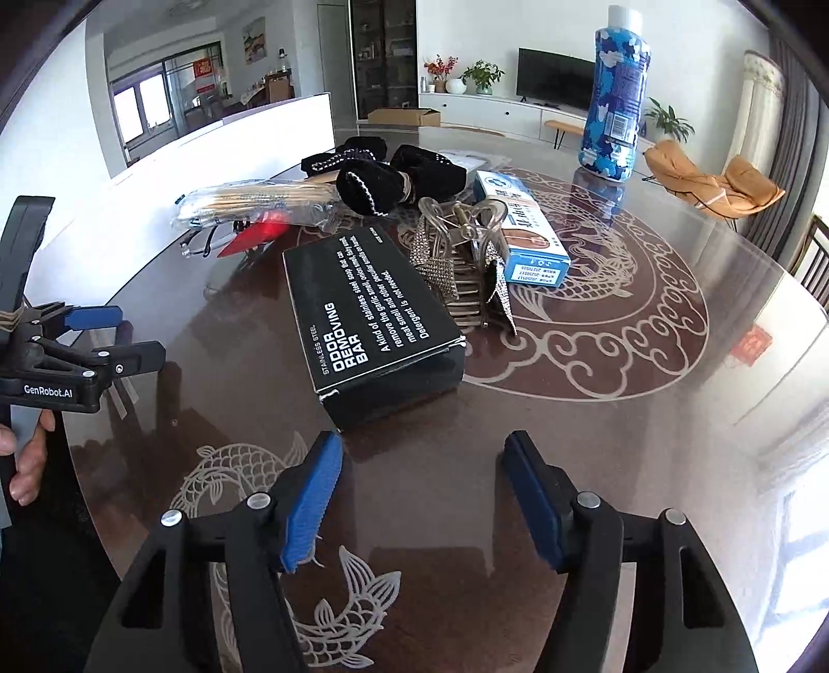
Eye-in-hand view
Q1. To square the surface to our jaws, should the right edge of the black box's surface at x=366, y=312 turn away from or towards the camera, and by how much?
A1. Turn it 2° away from the camera.

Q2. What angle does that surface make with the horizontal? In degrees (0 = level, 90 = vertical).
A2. 1°.

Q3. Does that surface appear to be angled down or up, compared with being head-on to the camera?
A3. Up.

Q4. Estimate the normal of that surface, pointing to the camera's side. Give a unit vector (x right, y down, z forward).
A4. (-0.04, -0.65, -0.75)

